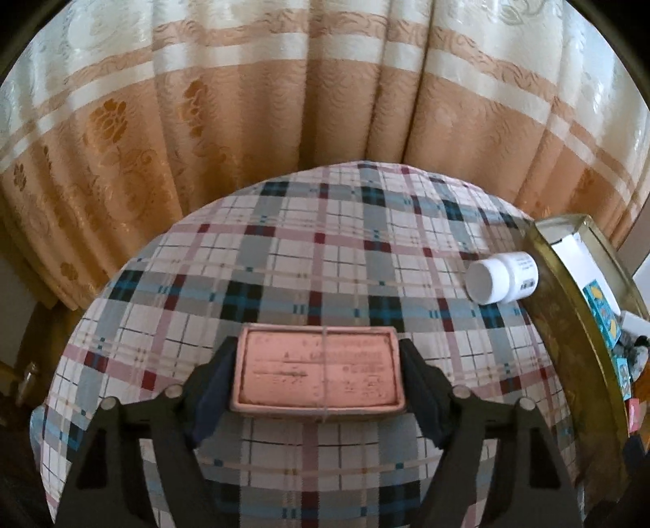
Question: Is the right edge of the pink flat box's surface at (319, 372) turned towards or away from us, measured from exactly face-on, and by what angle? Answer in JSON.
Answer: {"direction": "away", "degrees": 4}

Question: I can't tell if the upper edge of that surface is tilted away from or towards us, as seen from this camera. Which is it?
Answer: away

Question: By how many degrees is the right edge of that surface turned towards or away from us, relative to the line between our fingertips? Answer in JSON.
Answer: {"direction": "away", "degrees": 2}

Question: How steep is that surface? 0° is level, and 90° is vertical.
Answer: 4°

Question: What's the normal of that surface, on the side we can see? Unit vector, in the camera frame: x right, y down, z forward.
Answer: [0.08, -0.64, -0.77]

